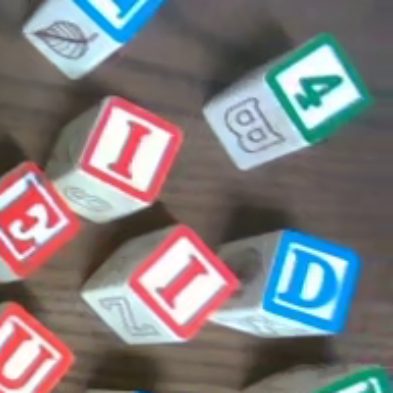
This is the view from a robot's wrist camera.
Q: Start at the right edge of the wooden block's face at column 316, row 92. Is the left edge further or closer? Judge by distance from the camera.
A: Closer
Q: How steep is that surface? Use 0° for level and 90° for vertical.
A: 1°
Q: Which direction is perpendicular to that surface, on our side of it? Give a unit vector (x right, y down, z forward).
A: (0.58, -0.20, -0.79)
